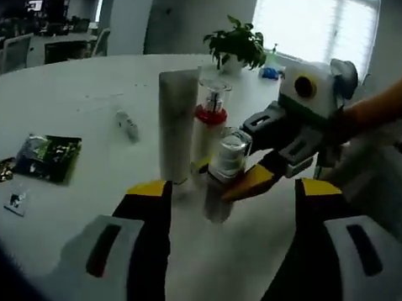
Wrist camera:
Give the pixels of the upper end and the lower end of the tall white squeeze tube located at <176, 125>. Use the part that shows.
<181, 68> and <174, 183>
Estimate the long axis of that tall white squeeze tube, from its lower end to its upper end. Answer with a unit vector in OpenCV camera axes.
[0.11, -0.81, -0.57]
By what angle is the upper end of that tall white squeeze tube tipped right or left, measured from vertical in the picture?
right by 4 degrees
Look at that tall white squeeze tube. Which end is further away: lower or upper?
lower
